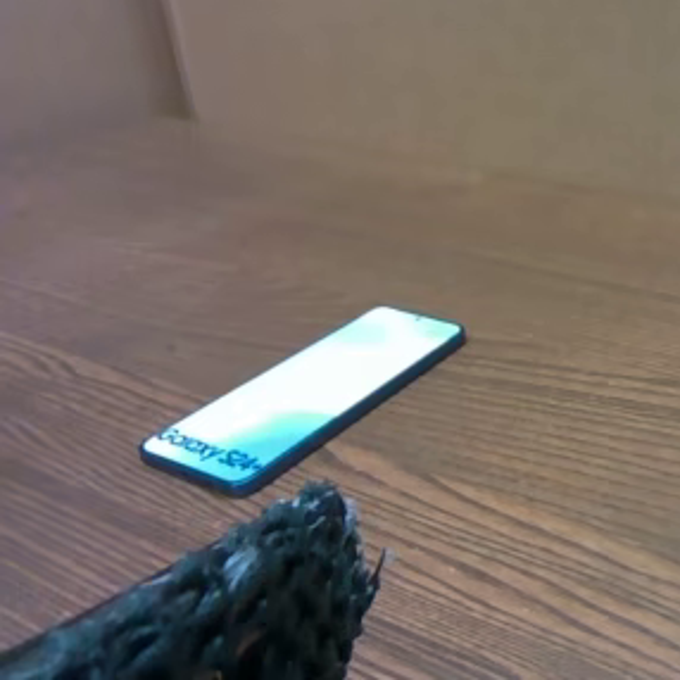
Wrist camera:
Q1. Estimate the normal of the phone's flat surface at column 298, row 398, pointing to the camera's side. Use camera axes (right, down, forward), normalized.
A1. (-0.24, -0.85, -0.46)

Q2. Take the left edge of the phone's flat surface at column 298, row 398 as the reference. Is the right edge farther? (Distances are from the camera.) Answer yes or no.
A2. no

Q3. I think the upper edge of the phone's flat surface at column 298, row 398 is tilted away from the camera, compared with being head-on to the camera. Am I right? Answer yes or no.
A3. yes

